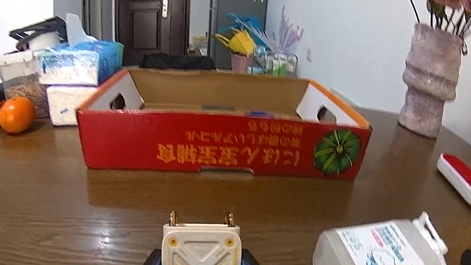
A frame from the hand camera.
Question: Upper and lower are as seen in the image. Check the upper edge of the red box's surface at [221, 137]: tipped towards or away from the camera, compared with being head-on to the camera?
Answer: Towards the camera

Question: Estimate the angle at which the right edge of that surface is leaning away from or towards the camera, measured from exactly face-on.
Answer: 3° away from the camera

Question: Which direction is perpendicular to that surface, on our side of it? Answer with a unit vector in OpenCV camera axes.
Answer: x=0.09, y=0.42, z=-0.90

